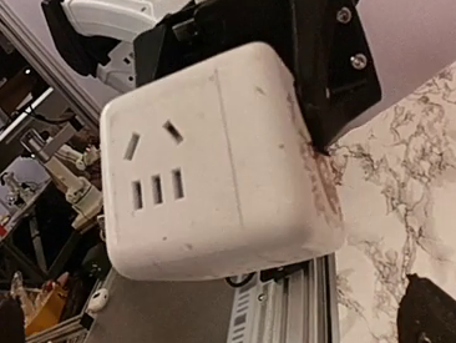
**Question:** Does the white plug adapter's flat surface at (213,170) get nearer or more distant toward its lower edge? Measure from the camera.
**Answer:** nearer

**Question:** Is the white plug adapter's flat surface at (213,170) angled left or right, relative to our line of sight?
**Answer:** left

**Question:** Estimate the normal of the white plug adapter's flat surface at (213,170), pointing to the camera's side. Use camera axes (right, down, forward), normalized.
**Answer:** x=-0.39, y=-0.21, z=-0.90

